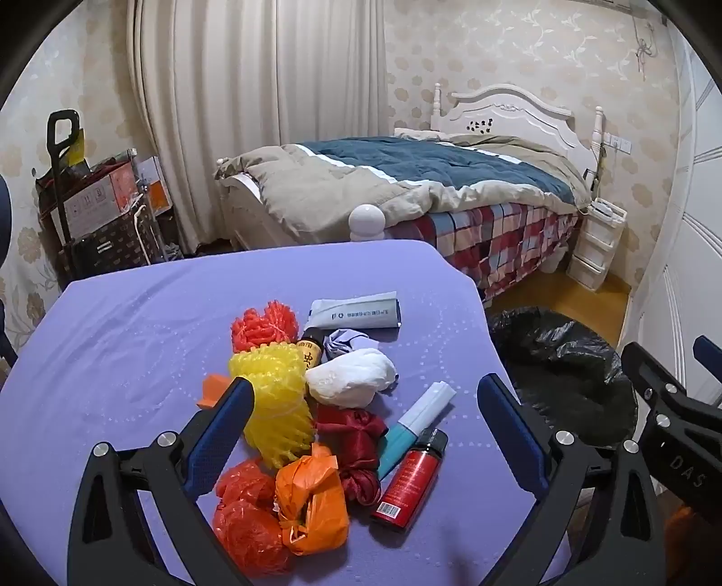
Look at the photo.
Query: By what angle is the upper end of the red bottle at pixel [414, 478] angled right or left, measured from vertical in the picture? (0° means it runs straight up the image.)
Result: Right by 27°
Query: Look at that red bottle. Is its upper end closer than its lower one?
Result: No
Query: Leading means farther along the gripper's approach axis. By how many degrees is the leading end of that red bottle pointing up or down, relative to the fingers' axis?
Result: Up by 22°
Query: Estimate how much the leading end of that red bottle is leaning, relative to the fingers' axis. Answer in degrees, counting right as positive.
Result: 32
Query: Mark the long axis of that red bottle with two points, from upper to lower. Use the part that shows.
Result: [438, 429] and [388, 525]
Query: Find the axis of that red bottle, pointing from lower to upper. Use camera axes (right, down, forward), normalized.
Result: (0.50, -0.50, 0.71)
